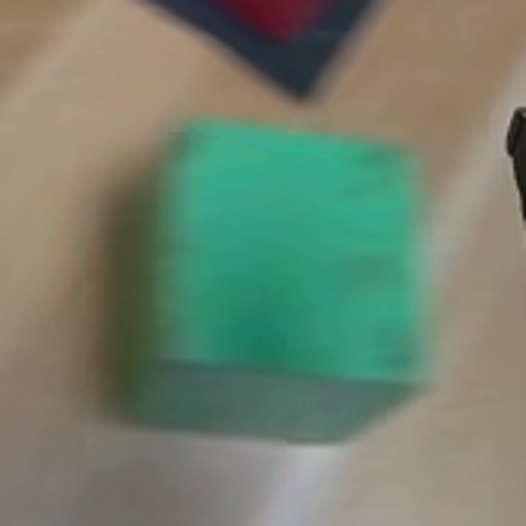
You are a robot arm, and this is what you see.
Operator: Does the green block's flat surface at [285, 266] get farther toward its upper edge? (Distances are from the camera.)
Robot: yes
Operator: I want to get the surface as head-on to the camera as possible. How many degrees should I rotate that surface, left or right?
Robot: turn it left by 17°
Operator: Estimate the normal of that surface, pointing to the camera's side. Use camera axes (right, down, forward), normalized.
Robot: x=0.26, y=-0.35, z=-0.90
